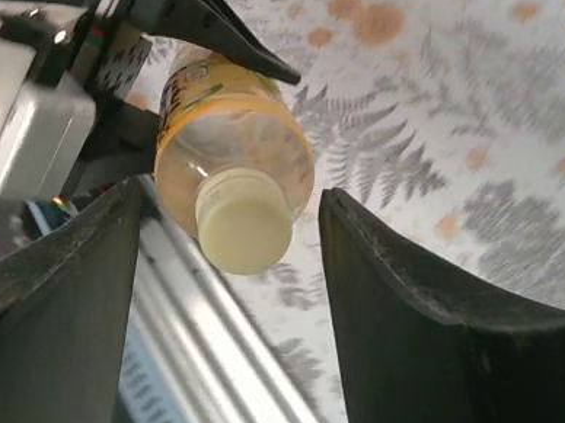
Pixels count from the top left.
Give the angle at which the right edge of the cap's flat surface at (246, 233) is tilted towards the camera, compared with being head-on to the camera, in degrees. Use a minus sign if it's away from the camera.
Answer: -5
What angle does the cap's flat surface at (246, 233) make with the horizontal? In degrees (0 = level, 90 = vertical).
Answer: 47 deg
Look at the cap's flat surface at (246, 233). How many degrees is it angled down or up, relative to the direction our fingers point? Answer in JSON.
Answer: {"direction": "up", "degrees": 35}
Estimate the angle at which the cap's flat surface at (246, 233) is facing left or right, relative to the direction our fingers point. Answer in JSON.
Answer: {"direction": "right", "degrees": 4}
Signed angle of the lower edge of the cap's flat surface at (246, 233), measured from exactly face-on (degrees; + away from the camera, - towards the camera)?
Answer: 26
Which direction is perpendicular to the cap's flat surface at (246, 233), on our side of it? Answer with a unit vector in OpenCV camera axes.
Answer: (0.13, 0.40, -0.91)
